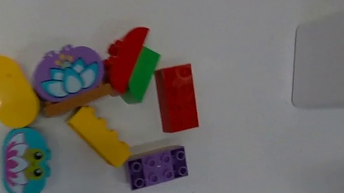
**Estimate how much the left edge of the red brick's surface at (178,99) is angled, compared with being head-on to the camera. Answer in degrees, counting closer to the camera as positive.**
27

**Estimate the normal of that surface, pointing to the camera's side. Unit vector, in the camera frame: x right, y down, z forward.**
(0.44, -0.04, -0.90)

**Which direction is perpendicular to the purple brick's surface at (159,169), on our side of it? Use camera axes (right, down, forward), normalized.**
(0.47, -0.09, -0.88)

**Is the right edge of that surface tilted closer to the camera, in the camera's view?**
No.

